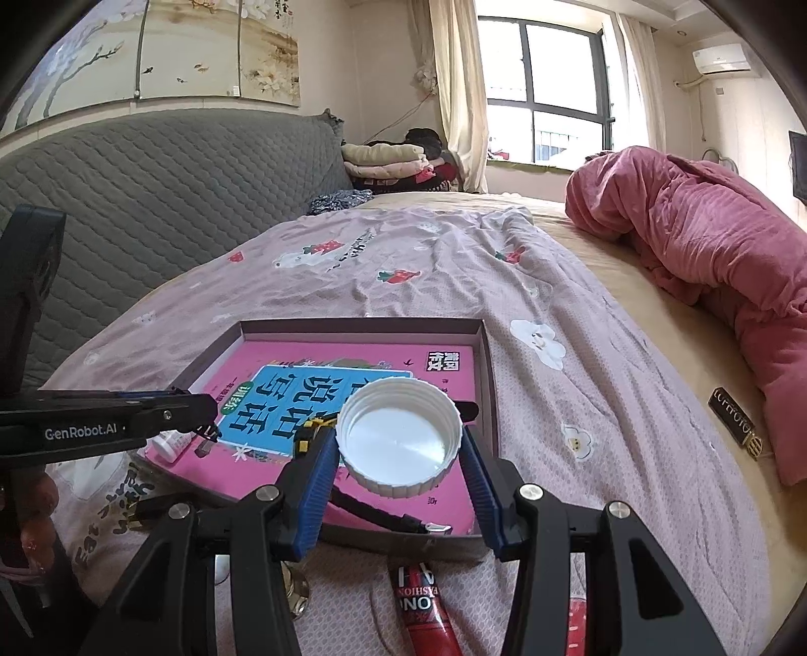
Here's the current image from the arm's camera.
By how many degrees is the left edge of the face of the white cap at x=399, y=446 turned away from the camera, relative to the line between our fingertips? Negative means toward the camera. 2
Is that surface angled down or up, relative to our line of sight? up
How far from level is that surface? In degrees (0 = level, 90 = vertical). 11 deg
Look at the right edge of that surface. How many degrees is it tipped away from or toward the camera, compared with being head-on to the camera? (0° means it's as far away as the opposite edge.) 2 deg toward
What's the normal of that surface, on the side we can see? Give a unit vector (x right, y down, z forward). x=-0.02, y=-0.75, z=-0.66
